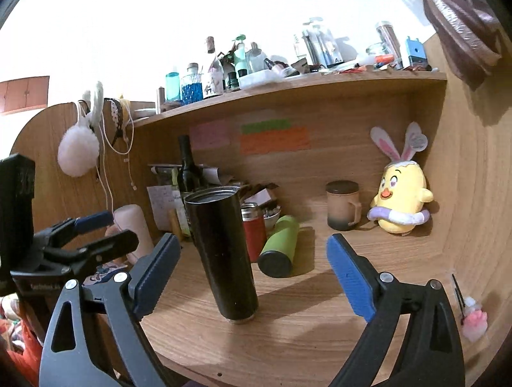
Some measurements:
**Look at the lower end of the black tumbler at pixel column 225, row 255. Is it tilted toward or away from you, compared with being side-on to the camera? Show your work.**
Ends: lower column 245, row 319; upper column 209, row 188
Axis, upper to lower (right, down, forward): x=0.16, y=0.95, z=0.28
Result: away

